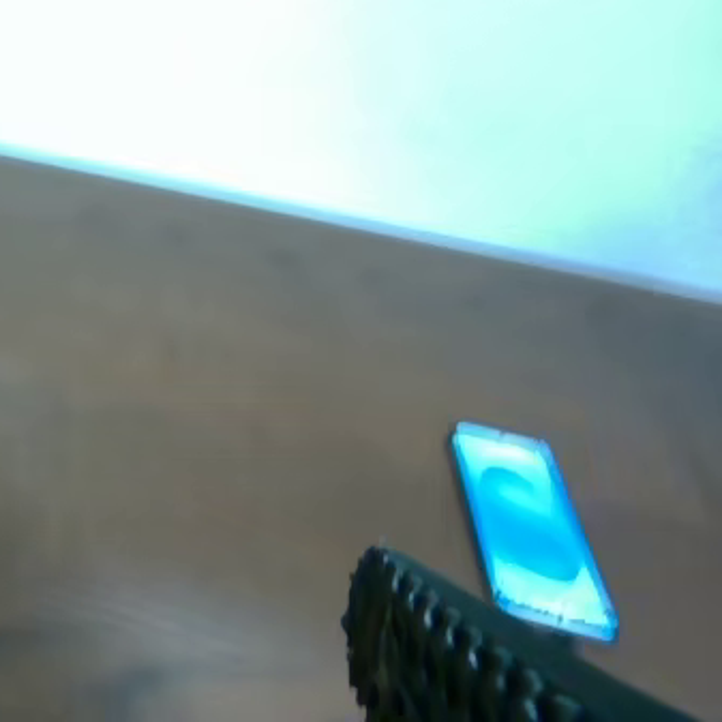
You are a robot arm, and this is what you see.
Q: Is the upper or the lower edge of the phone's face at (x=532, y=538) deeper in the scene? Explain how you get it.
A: Normal (right, down, forward): (0.39, -0.71, -0.59)
Result: Upper.
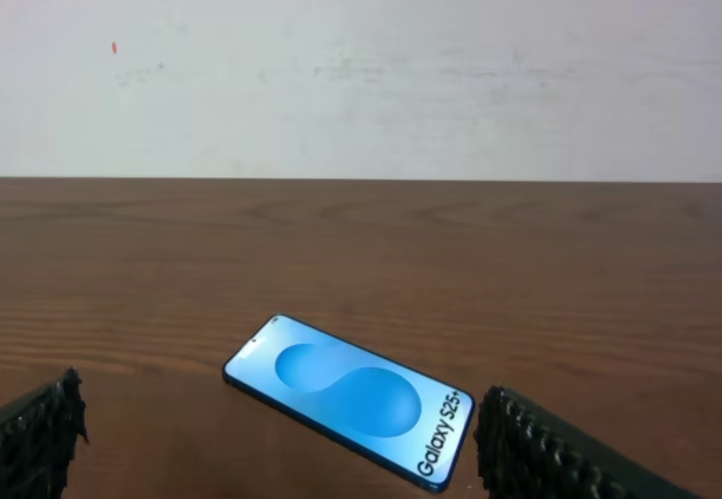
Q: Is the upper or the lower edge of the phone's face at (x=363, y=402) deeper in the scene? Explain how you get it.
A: Normal (right, down, forward): (0.10, -0.84, -0.54)
Result: Upper.
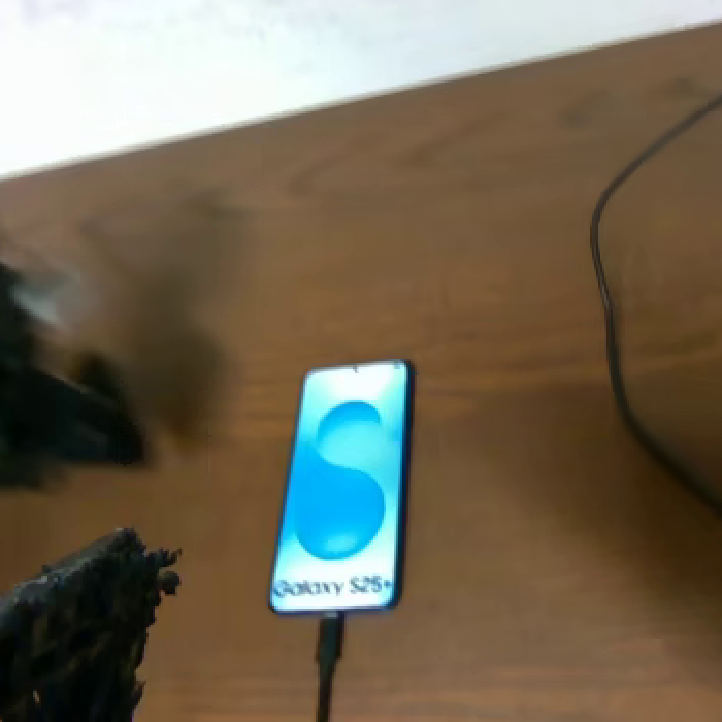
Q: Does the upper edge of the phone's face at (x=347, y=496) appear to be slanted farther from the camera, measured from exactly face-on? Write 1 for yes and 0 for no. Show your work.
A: Normal (right, down, forward): (-0.34, -0.54, -0.77)
Result: 1
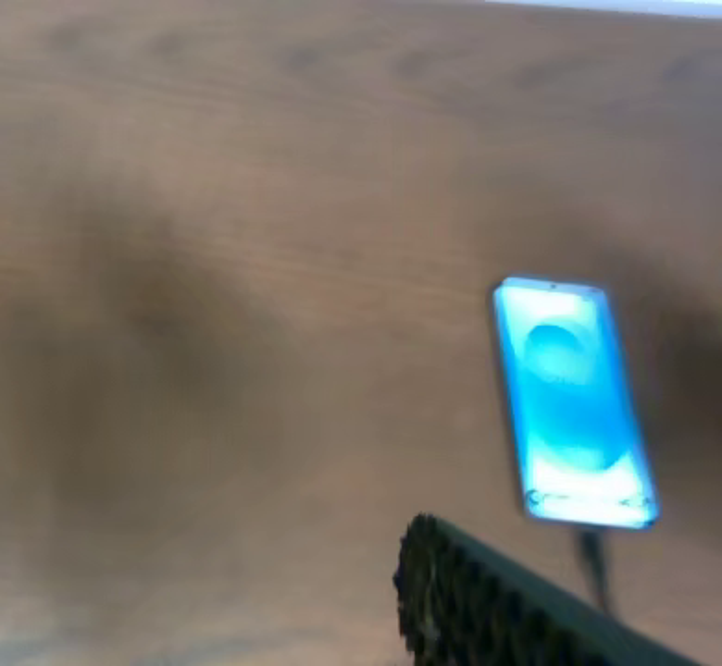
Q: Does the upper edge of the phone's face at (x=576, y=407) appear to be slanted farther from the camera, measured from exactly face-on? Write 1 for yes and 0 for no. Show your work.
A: Normal (right, down, forward): (0.37, -0.40, -0.84)
Result: 1
